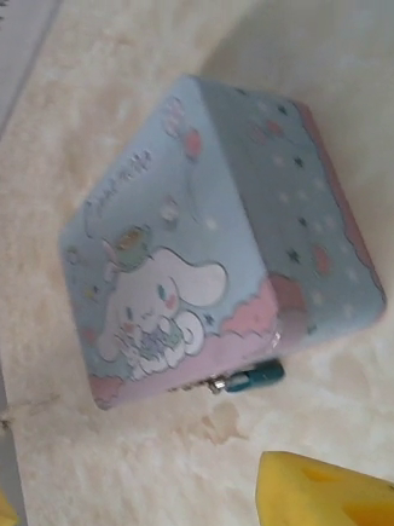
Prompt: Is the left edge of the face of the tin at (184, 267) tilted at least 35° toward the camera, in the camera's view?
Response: no

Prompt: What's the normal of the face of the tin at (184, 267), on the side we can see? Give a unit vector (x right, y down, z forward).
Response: [-0.77, 0.06, -0.64]

